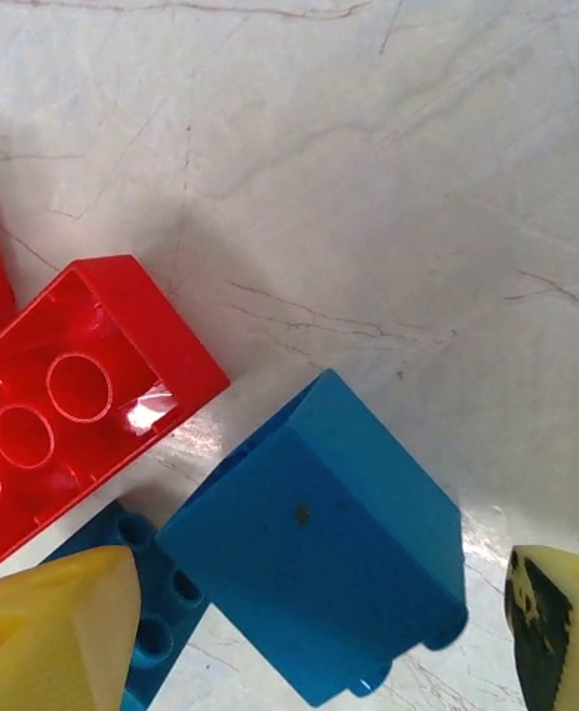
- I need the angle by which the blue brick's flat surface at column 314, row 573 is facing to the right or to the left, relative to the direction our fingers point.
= To the left by 11 degrees.
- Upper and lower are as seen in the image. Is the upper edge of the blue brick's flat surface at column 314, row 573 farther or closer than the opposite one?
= Closer.
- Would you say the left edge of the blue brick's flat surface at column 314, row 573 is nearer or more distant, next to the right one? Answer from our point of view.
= More distant.
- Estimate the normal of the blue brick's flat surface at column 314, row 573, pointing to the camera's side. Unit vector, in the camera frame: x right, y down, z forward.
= x=-0.24, y=0.23, z=-0.94
